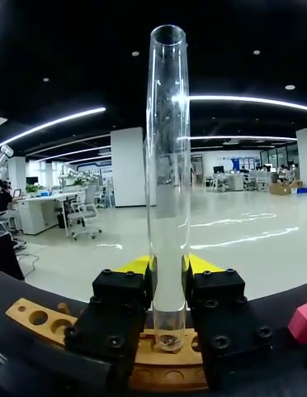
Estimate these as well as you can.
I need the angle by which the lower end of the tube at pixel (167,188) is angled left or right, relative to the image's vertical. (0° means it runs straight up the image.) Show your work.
Ends: lower (172,351); upper (167,25)
Result: right by 1°
